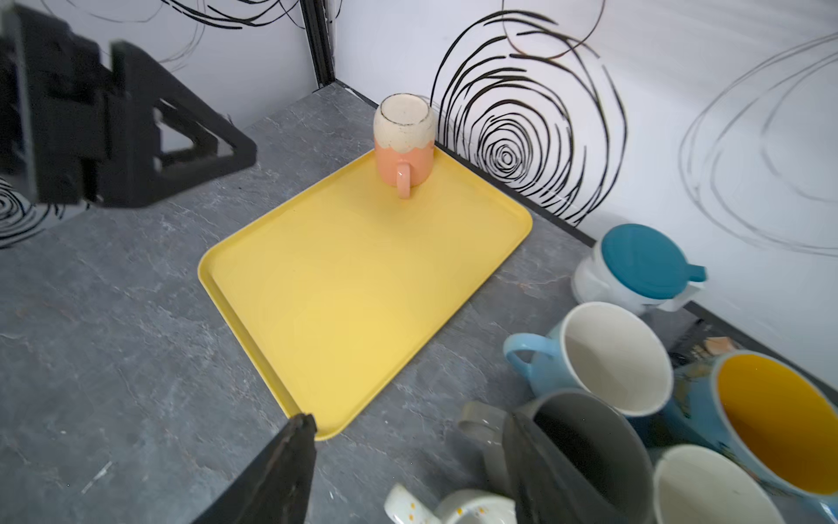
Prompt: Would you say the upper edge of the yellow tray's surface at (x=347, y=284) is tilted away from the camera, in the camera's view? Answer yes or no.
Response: yes

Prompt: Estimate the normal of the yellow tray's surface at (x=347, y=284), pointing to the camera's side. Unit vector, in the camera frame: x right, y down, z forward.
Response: x=0.06, y=-0.53, z=-0.85

